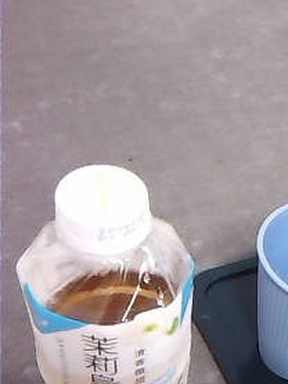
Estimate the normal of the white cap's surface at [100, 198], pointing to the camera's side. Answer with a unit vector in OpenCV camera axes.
x=0.04, y=-0.46, z=-0.88
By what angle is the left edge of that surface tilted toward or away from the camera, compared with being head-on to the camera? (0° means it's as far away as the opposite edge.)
0 degrees.
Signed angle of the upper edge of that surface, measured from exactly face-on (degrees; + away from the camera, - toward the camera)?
27
